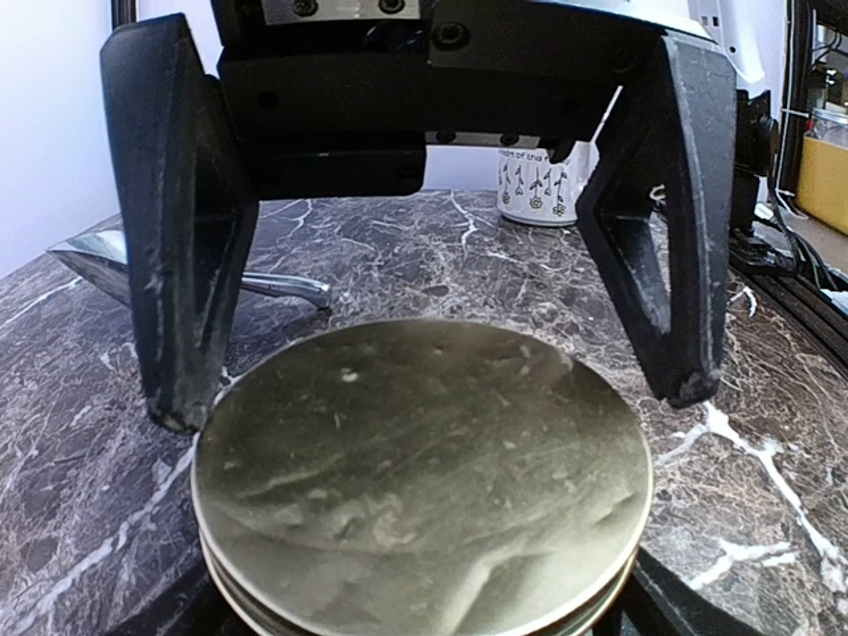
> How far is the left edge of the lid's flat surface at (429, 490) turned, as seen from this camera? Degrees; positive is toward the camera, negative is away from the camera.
1
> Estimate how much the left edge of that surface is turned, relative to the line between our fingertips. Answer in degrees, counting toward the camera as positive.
1
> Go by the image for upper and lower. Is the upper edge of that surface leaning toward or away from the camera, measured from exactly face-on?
Away
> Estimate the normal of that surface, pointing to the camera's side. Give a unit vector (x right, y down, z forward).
[0.00, -0.86, -0.52]
